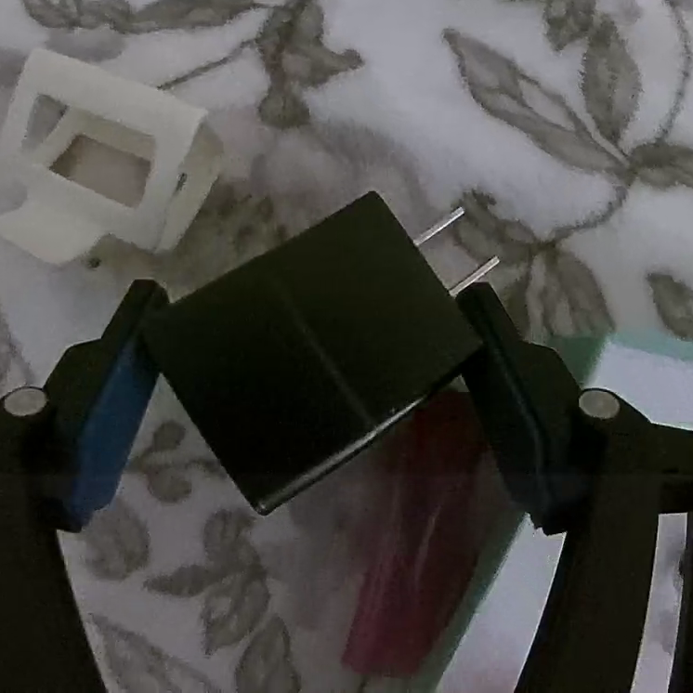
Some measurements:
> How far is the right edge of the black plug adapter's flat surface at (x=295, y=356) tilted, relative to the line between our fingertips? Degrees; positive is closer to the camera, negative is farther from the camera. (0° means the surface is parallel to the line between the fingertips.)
3
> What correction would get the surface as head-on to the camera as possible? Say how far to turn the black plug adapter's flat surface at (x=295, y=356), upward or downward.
Turn it downward by 4 degrees.
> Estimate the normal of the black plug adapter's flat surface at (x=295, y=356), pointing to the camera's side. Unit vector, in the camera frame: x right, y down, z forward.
x=0.02, y=-0.08, z=-1.00
